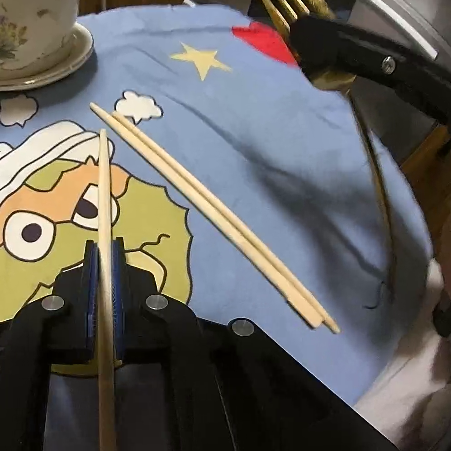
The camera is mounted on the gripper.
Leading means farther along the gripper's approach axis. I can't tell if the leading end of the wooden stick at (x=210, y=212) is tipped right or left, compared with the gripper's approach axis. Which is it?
Left
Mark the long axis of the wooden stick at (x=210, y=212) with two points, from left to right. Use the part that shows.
(x=90, y=104) and (x=319, y=325)
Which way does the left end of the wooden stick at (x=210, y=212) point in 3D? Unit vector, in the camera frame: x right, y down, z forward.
x=-0.73, y=-0.69, z=0.02
